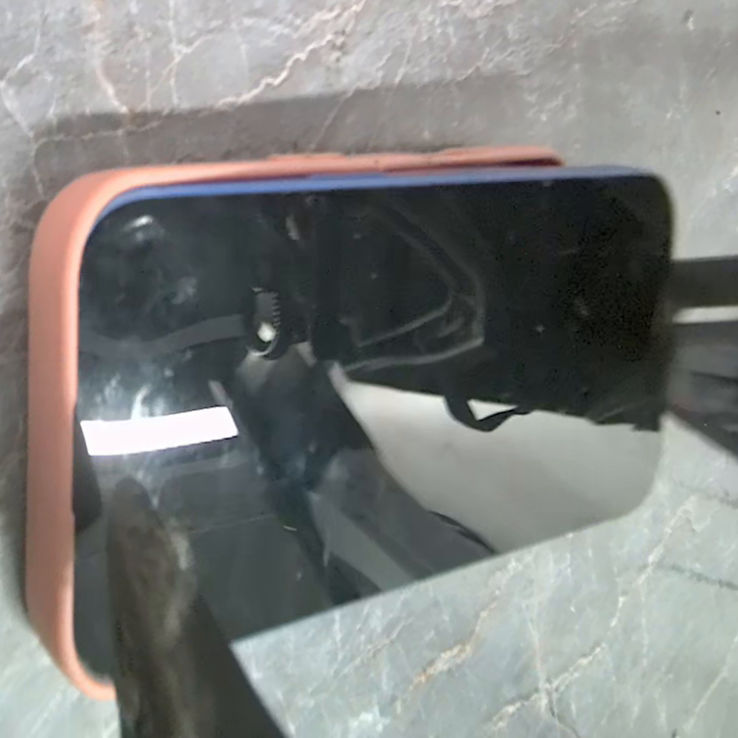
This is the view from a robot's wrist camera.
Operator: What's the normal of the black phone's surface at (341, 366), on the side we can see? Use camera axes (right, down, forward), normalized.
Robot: (0.74, 0.31, -0.60)
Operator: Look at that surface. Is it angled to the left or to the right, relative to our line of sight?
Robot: right
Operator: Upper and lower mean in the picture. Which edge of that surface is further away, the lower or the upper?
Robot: lower
